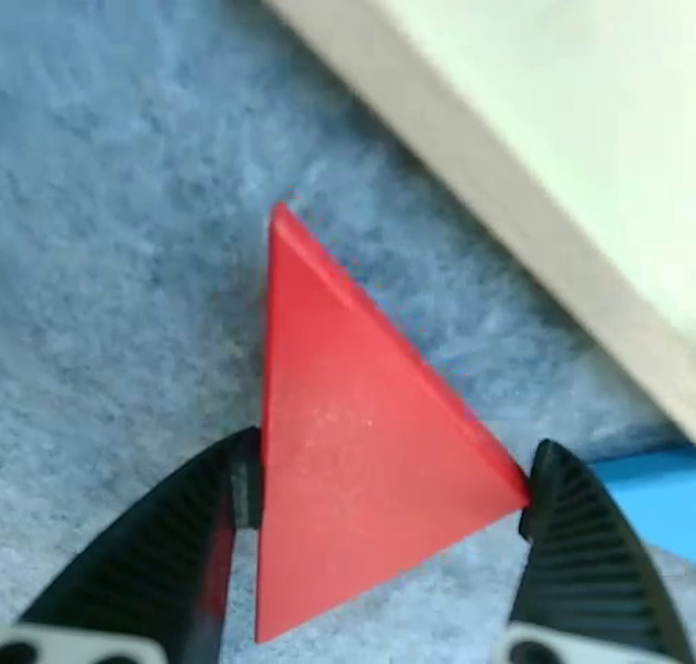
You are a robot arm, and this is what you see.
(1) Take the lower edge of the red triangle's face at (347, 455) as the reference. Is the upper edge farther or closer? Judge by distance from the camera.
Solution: closer
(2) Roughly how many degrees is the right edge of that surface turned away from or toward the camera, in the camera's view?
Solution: 0 degrees
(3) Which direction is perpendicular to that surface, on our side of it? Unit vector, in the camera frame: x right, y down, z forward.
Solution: [0.00, 0.50, -0.86]
